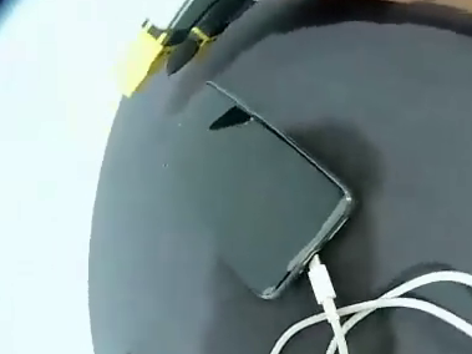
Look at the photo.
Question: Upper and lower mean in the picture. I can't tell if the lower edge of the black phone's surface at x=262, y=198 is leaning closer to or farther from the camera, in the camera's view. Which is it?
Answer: Closer to the camera

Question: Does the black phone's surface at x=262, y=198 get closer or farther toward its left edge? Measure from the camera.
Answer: Farther

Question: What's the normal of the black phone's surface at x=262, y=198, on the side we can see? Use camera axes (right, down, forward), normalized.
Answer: (-0.67, -0.24, -0.71)

